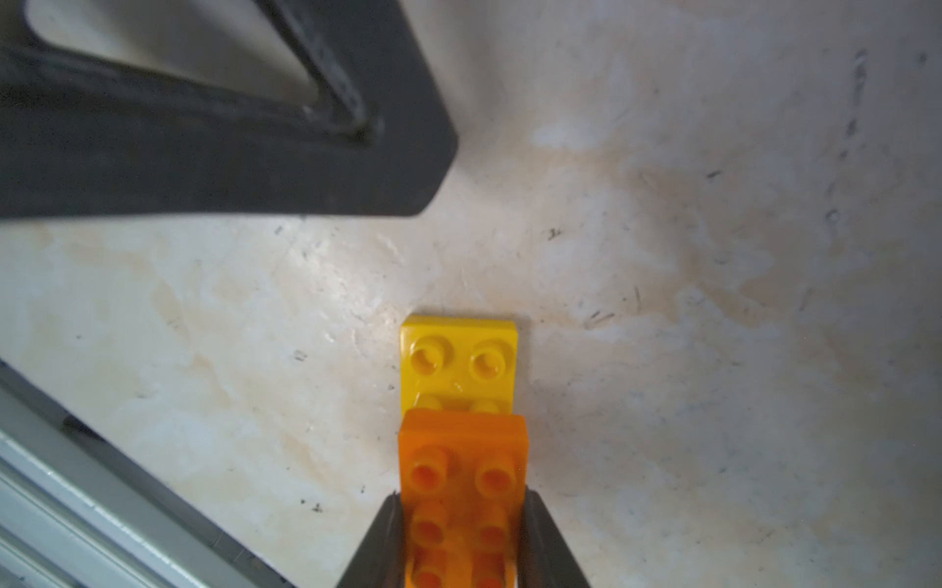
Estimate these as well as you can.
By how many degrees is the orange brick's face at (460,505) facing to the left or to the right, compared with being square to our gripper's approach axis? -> 0 deg
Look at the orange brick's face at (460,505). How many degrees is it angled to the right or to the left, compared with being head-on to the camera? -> Left by 1 deg
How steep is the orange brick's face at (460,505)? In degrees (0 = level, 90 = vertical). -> 5 deg
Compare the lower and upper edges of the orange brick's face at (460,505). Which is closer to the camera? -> Upper
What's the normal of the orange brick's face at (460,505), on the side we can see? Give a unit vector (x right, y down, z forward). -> (0.01, 0.16, -0.99)
